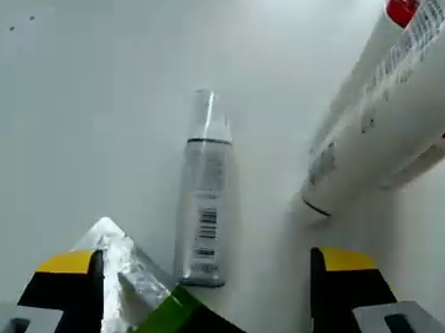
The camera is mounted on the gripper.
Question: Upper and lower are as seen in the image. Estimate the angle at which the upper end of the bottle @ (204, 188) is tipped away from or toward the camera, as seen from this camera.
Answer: away by 27 degrees

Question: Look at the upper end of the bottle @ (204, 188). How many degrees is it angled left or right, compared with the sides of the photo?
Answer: right by 3 degrees

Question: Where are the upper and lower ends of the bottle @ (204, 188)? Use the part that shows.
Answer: (209, 90) and (199, 285)

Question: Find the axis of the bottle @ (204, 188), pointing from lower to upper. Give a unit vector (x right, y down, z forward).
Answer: [0.01, -0.88, 0.47]

